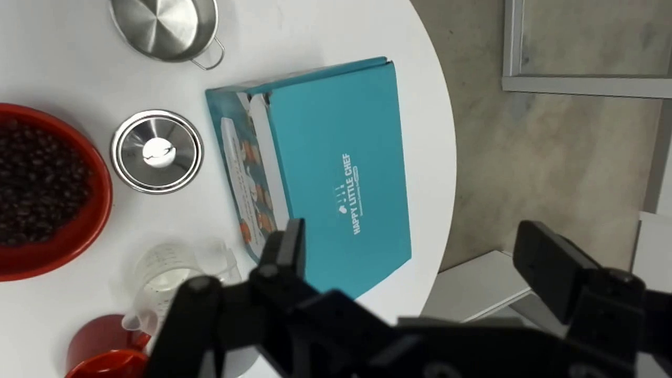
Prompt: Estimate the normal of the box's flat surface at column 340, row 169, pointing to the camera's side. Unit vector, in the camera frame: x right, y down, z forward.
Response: [0.60, 0.19, -0.77]

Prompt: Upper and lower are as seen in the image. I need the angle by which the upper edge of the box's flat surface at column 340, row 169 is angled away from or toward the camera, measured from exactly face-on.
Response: toward the camera by 11°

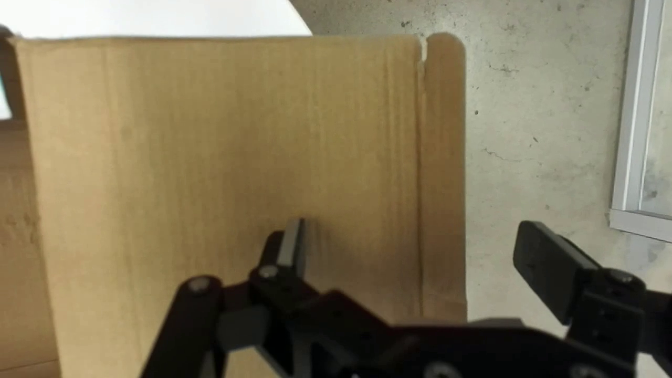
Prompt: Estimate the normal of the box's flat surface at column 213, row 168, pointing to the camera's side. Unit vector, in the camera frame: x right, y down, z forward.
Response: [0.19, 0.12, -0.97]

